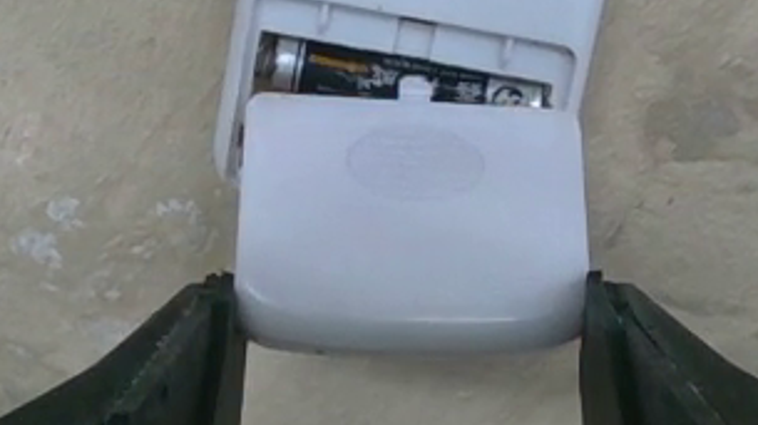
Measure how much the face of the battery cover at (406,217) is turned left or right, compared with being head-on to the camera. Right by 7 degrees.
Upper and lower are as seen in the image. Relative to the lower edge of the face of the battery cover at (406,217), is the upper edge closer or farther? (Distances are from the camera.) Farther.
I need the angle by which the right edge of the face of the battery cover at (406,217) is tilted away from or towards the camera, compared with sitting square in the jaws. Away by 8 degrees.
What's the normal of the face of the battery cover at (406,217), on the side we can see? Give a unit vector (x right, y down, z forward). x=0.09, y=-0.28, z=-0.96
